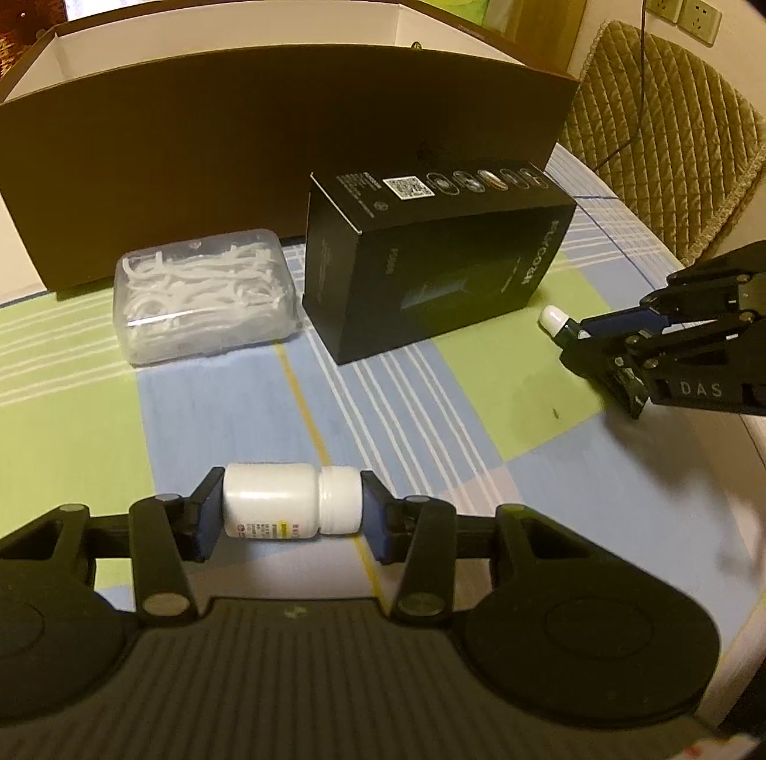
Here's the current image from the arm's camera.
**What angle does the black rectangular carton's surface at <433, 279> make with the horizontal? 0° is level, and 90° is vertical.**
87 deg

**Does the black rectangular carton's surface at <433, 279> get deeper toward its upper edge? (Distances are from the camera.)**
No

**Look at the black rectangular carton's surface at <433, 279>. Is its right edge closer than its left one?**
No

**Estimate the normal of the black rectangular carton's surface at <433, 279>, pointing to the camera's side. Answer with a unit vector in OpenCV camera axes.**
x=0.46, y=0.77, z=-0.45

